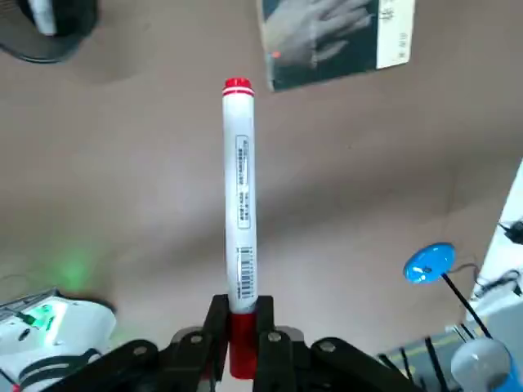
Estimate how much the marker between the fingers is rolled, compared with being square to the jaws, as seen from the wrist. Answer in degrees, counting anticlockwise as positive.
1
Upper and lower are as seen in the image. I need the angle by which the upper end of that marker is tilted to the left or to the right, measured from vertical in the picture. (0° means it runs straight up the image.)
Left by 1°
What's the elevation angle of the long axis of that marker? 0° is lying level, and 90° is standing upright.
40°
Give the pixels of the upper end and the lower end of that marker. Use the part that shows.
(237, 77) and (243, 378)
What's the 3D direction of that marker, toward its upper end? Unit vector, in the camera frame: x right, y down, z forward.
[-0.02, -1.00, 0.07]
